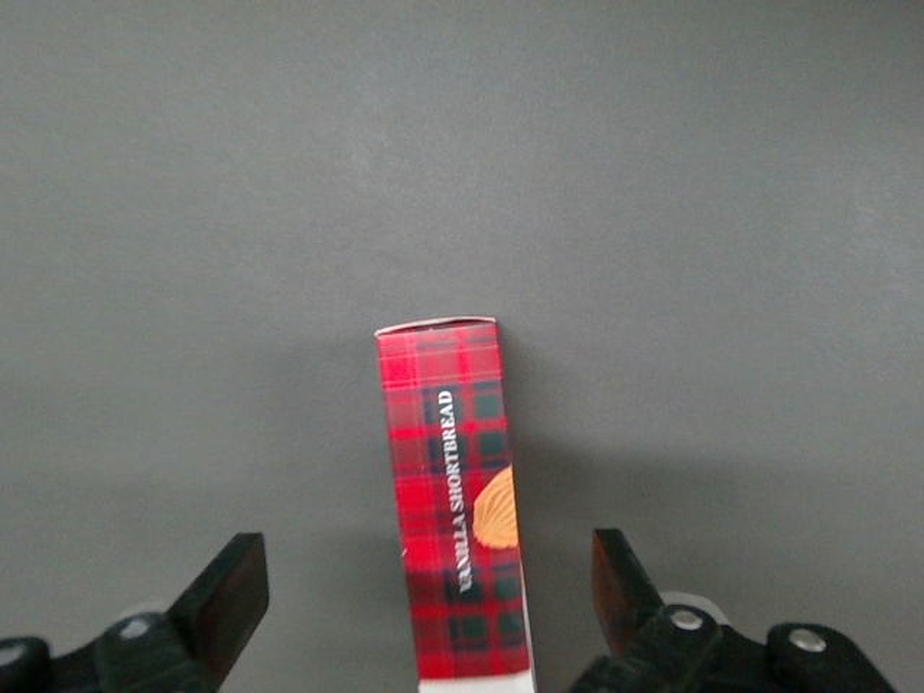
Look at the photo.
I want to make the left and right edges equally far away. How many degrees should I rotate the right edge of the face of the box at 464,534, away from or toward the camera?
turn it away from the camera by 2 degrees
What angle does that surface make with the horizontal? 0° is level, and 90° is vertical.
0 degrees
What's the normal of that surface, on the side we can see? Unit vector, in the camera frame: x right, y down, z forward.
x=-0.03, y=0.04, z=-1.00
